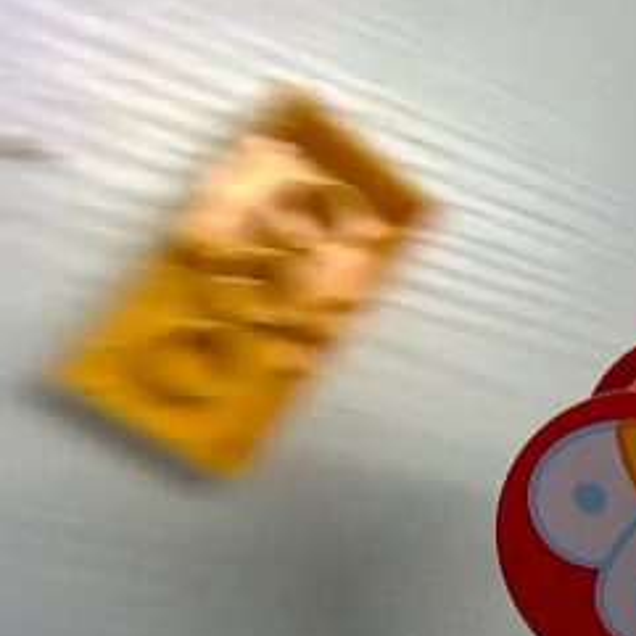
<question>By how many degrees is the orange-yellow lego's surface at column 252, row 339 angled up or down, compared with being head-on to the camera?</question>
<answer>Up by 2 deg</answer>
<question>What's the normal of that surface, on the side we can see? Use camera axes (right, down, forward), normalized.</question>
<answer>[0.16, -0.05, -0.99]</answer>
